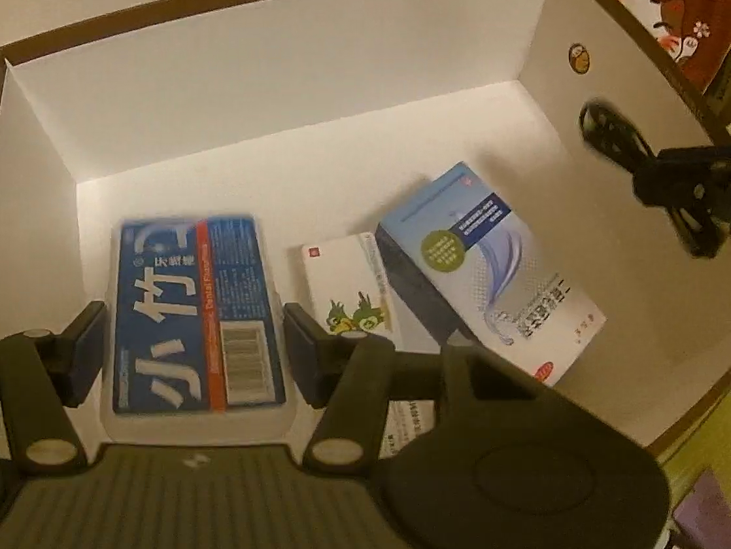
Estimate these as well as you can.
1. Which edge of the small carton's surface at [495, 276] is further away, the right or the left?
the right edge
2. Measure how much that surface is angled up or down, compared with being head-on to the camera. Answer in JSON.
{"direction": "up", "degrees": 26}
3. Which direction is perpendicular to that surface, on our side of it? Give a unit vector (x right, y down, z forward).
(0.15, -0.41, -0.90)
